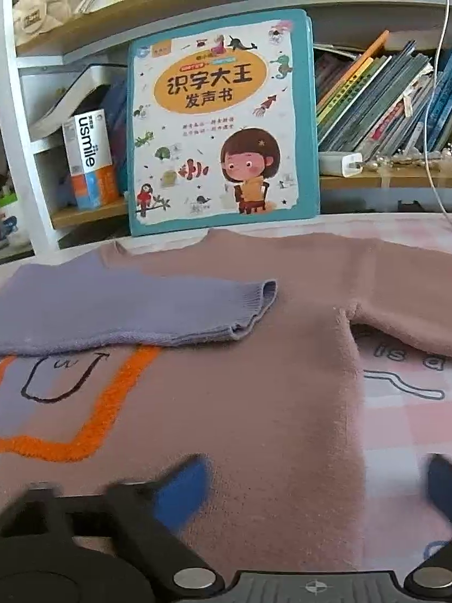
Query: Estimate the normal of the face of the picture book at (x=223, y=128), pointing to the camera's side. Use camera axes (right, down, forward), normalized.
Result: (-0.28, 0.18, -0.94)
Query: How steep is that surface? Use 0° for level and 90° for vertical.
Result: 72 degrees.
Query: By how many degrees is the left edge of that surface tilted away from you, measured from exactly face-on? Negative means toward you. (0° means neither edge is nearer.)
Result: 18
